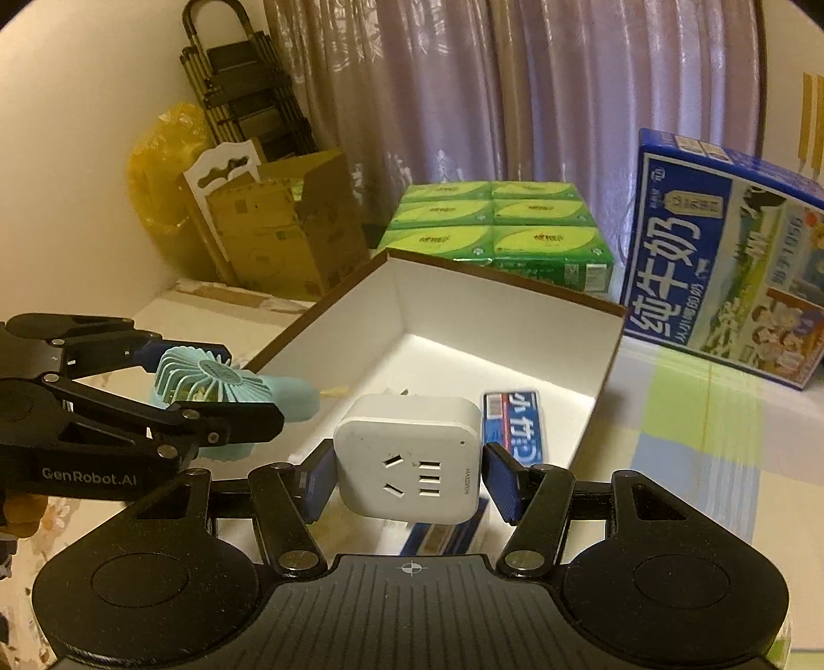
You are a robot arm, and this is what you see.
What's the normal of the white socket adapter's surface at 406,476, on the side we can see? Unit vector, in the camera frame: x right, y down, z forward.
x=-0.15, y=0.22, z=-0.96
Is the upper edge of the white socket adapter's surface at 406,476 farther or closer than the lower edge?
Closer
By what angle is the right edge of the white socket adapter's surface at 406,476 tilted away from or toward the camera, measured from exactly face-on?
11° toward
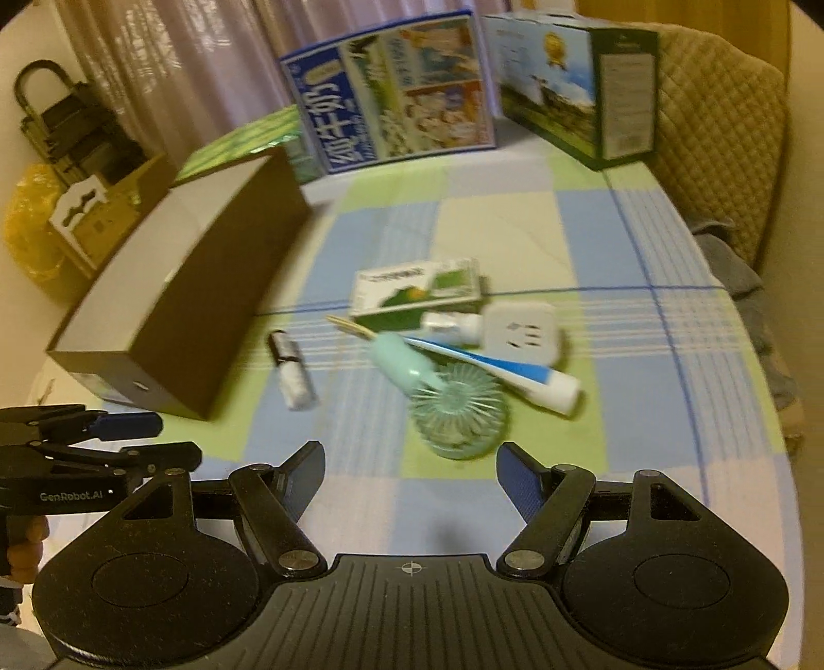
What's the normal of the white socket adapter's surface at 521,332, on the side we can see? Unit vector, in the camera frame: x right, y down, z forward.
x=-0.30, y=0.12, z=-0.94
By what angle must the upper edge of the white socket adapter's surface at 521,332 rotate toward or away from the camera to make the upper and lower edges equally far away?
Turn it 6° away from the camera
